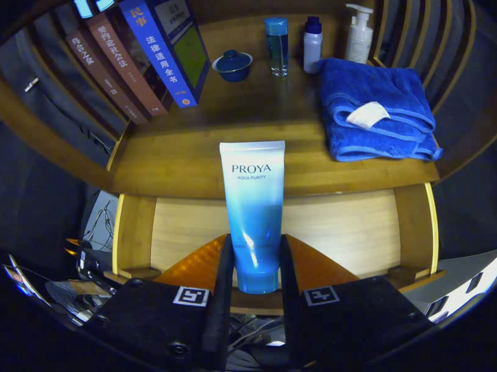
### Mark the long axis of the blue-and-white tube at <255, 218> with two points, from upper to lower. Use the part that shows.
<254, 140> and <257, 294>

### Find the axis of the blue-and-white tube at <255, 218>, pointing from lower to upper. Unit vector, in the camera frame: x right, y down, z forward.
(-0.02, -0.95, -0.30)

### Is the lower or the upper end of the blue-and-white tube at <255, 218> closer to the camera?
the upper end

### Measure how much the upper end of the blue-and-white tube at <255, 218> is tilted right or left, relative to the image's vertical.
left by 1°

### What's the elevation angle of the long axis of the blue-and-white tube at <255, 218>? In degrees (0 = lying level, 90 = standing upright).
36°

